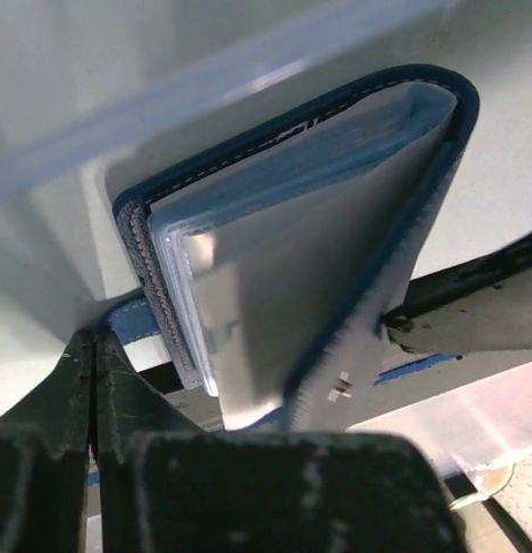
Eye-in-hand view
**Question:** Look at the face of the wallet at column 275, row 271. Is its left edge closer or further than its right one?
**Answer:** closer

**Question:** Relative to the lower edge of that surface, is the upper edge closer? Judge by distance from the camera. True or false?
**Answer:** true

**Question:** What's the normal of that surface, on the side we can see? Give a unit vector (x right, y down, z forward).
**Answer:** [0.43, 0.65, -0.62]

